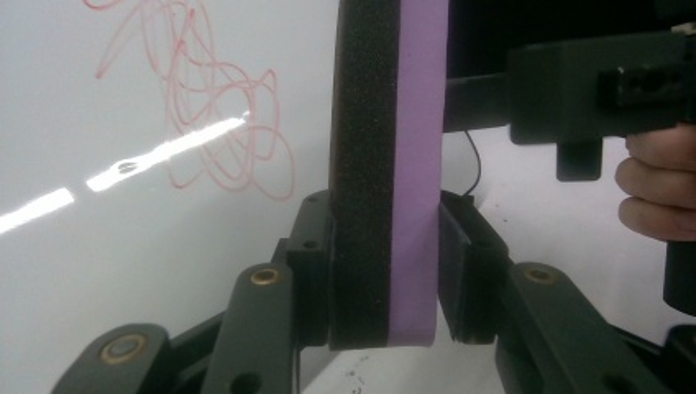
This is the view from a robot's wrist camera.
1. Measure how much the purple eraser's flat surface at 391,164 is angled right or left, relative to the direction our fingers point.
right by 4 degrees
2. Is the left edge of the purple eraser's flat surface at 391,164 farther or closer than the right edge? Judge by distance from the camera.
closer
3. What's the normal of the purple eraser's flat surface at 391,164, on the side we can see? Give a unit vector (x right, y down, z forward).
x=0.07, y=0.01, z=-1.00
